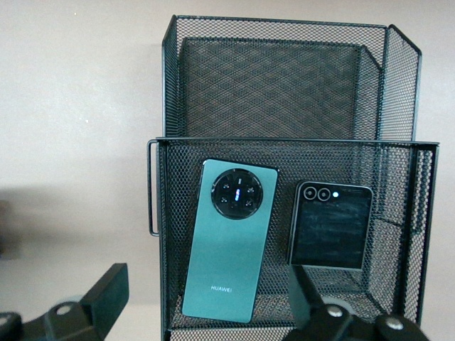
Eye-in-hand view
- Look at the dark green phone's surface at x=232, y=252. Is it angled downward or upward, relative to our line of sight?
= down
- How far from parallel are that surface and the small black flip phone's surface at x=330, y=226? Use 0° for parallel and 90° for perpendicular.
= 2°
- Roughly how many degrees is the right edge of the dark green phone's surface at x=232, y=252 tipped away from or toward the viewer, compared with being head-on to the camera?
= 2° away
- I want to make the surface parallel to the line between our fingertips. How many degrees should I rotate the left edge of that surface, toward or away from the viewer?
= turn it 1° away from the viewer
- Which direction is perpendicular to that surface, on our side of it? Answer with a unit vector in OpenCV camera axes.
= [0.02, 0.09, -1.00]
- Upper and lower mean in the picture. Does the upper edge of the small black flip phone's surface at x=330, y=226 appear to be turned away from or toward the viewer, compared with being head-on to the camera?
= toward
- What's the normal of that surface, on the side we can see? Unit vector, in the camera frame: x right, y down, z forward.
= [0.00, 0.12, -0.99]
